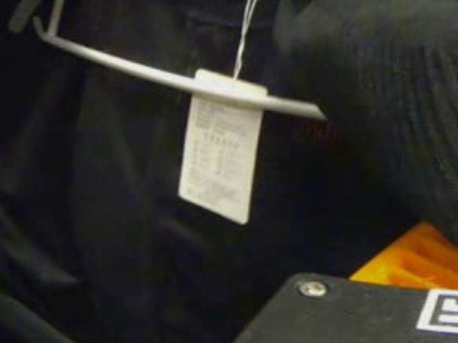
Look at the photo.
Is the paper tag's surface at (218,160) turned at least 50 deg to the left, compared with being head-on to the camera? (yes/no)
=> No
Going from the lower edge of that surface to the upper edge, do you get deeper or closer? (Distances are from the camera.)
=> Closer
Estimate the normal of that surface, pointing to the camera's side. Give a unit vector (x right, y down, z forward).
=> x=-0.54, y=0.22, z=-0.82
